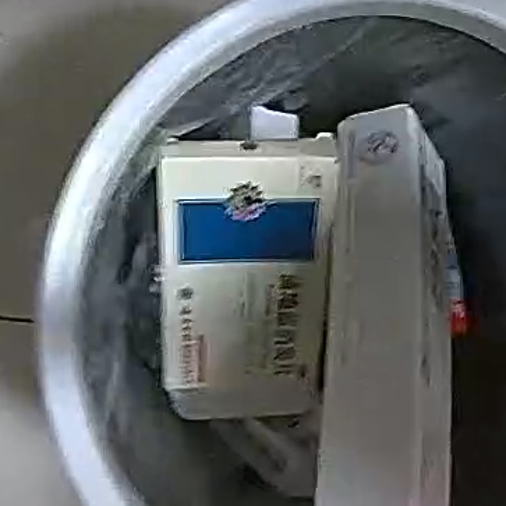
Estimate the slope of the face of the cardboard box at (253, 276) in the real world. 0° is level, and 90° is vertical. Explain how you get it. Normal (right, down, forward): [0.09, 0.12, -0.99]
Up: [0.20, 0.04, -0.98]
Result: 8°
